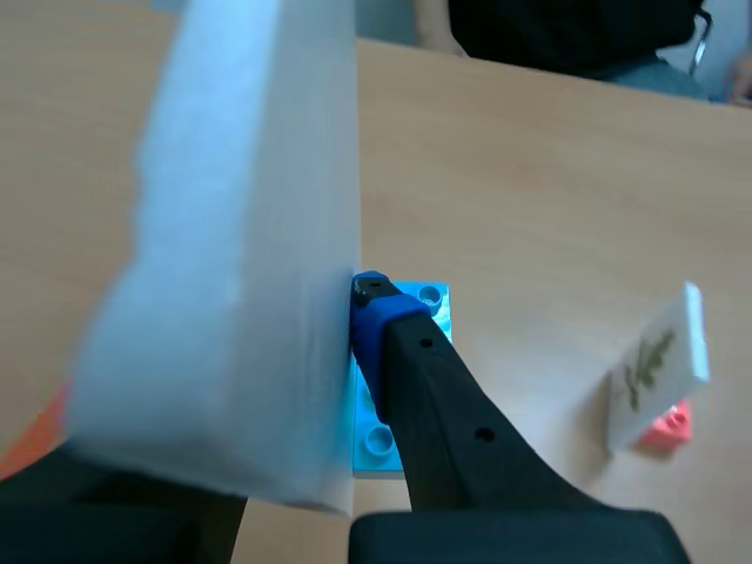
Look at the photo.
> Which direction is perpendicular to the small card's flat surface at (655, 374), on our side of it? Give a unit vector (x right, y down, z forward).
[-0.95, -0.25, 0.21]
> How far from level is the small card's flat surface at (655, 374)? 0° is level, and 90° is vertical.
88°
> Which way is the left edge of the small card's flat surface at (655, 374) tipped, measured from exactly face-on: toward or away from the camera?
Away from the camera
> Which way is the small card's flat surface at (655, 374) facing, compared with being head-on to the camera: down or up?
Up
